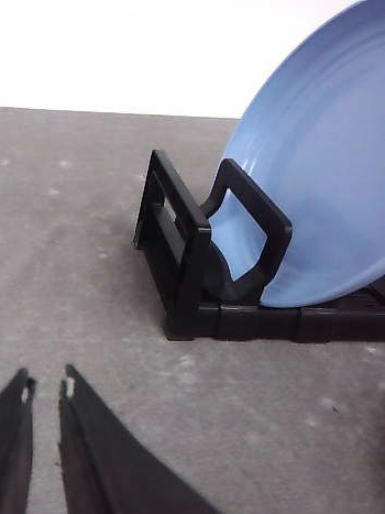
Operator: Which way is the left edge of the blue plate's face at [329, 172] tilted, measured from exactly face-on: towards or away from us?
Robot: Away
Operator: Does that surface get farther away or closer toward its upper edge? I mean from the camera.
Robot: Farther away
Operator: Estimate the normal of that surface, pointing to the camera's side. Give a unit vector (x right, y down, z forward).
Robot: x=-0.82, y=-0.31, z=-0.48
